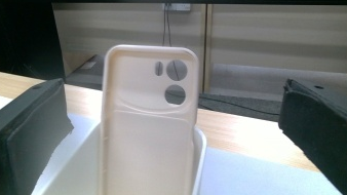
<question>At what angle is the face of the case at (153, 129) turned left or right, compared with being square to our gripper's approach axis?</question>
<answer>Left by 16 degrees.</answer>
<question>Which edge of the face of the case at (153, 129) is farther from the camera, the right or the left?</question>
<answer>Left.</answer>
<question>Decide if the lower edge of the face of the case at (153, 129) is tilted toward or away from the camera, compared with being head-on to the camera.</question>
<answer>Away.</answer>
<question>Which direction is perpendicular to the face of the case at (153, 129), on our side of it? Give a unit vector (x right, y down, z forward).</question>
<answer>(-0.17, 0.16, -0.97)</answer>
